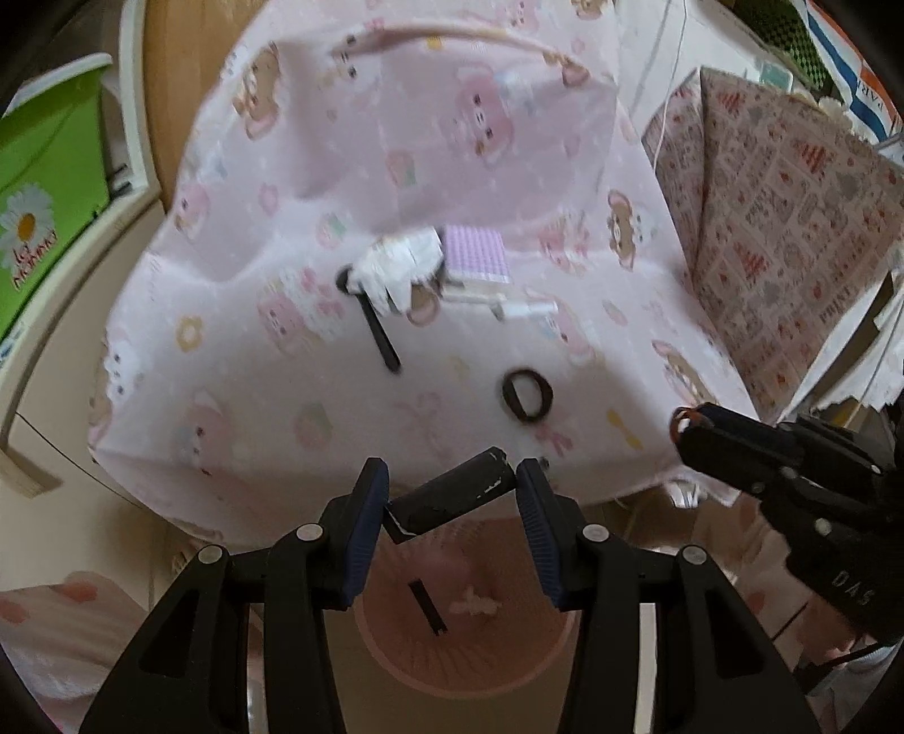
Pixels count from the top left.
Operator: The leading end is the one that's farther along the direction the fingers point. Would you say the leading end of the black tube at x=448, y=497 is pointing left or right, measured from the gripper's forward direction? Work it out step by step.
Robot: Ends: right x=510, y=462; left x=385, y=529
Axis, left to right (right, down, forward): [0.87, -0.39, 0.31]
Fingers: [-0.02, -0.24, 0.97]
Result: right
